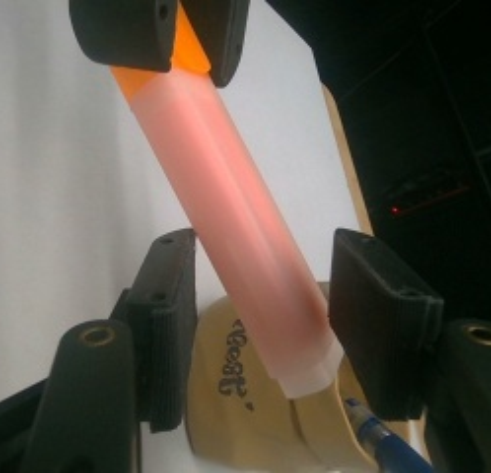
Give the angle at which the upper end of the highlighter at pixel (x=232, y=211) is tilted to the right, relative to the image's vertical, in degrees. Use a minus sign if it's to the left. -27
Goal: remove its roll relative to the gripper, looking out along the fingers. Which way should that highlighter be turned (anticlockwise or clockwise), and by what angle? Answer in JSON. {"turn": "clockwise", "degrees": 29}
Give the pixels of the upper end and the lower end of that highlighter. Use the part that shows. (x=138, y=29) and (x=324, y=388)
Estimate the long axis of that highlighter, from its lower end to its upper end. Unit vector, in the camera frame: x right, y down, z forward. [-0.46, -0.89, -0.05]
